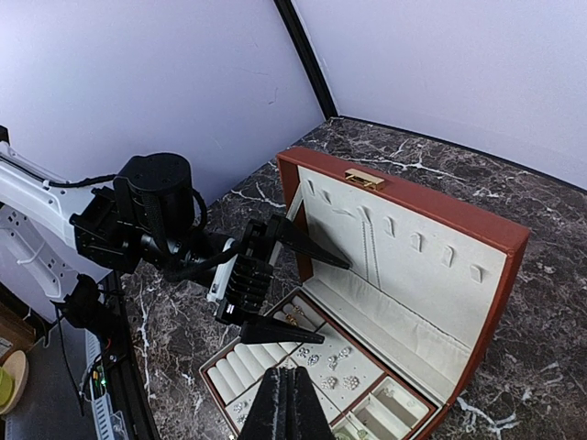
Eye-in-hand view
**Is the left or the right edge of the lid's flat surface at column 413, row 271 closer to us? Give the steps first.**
Normal (right, down, forward): [-0.82, 0.41, -0.41]
Result: The right edge.

